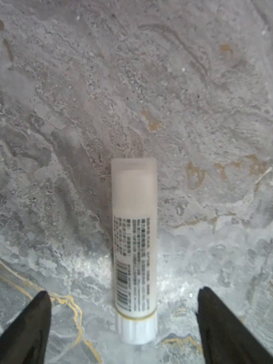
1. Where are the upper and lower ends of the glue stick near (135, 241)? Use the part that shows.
(134, 157) and (136, 344)
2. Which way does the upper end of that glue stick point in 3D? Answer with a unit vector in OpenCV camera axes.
x=-0.01, y=-0.99, z=-0.14
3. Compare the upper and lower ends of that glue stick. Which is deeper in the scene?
the lower end
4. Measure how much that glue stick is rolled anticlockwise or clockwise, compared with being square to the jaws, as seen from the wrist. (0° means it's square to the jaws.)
anticlockwise by 1 degree
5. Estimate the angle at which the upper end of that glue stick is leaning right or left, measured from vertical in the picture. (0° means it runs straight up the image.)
left by 1 degree
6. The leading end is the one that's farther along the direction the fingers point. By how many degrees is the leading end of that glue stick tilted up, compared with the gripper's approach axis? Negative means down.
70
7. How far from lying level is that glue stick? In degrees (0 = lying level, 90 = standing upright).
1 degree
